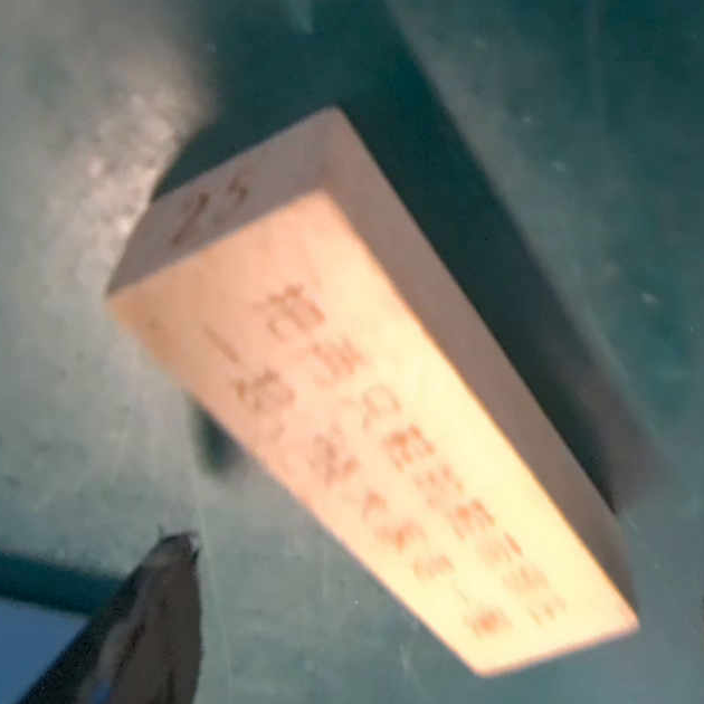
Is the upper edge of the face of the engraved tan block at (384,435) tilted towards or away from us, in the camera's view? Towards.
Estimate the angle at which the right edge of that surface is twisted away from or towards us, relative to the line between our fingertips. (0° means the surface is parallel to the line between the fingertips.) 1 degree away.
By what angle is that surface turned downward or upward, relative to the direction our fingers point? 2 degrees down.
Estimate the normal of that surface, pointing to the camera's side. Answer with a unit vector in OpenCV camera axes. (-0.09, 0.73, -0.68)
